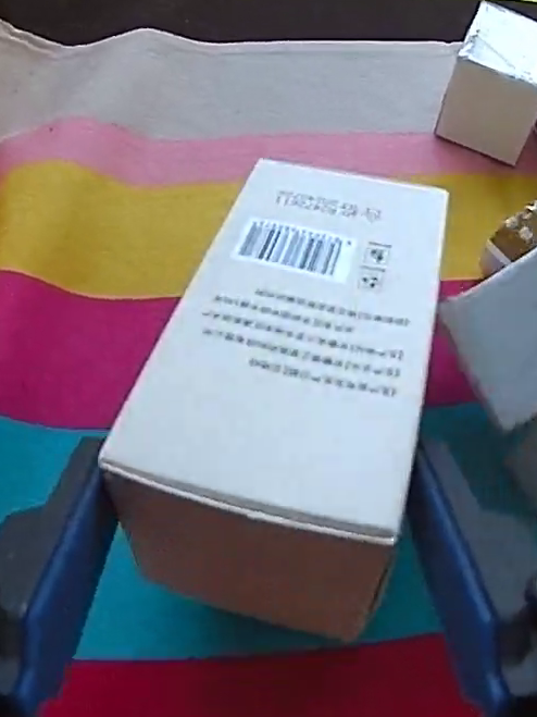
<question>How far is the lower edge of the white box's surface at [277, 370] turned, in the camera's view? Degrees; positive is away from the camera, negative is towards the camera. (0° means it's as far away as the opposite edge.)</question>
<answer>-34</answer>
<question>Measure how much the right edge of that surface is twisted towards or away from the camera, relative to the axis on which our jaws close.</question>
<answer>Towards by 1°.</answer>
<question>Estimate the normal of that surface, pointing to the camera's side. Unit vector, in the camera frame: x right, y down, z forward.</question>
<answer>x=0.00, y=-0.58, z=-0.81</answer>
